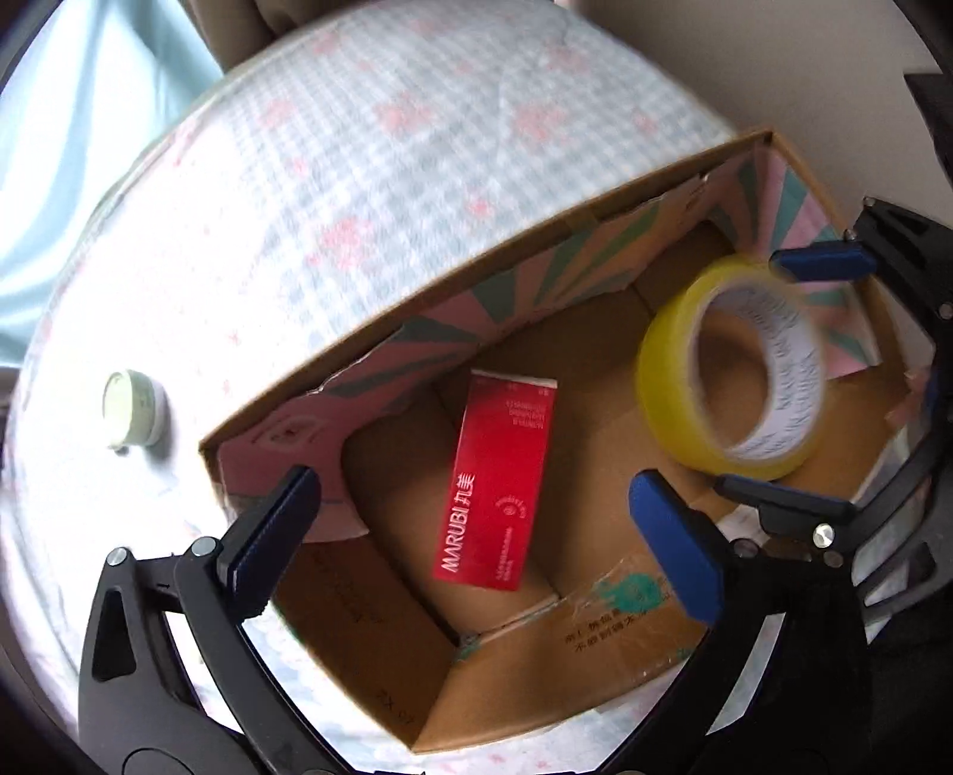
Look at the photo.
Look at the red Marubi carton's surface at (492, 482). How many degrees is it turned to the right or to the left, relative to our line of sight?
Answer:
Left by 1 degree
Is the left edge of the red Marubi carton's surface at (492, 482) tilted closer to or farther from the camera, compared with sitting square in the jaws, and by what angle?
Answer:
Farther by 4 degrees
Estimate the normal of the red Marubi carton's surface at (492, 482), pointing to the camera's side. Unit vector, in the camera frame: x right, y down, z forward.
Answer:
x=-0.06, y=-0.10, z=-0.99
